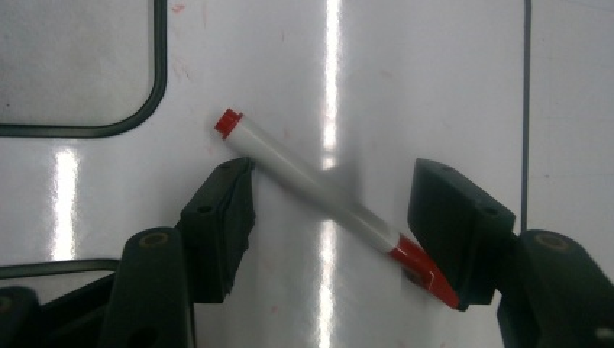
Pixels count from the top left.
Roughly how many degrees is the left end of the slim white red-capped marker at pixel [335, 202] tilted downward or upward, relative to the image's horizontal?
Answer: 37° up.
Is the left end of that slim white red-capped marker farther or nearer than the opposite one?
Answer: Nearer.
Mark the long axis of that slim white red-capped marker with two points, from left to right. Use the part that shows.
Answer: [221, 117] and [463, 297]
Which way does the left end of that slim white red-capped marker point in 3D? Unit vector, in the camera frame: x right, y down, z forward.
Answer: [-0.78, -0.58, -0.23]
